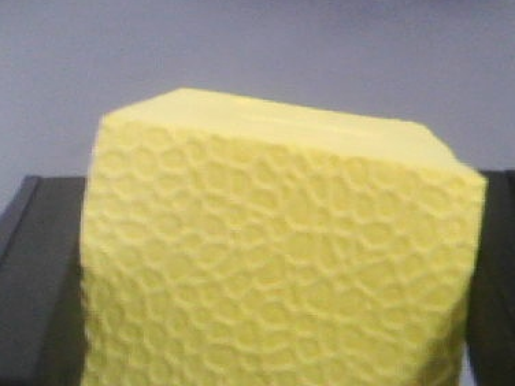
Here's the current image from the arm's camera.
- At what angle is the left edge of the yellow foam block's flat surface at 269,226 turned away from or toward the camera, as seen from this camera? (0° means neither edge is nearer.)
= Away from the camera by 2 degrees
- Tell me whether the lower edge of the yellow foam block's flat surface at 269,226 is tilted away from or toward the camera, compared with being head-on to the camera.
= Away from the camera
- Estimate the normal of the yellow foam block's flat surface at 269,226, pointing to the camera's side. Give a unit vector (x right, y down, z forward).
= x=-0.04, y=0.36, z=-0.93
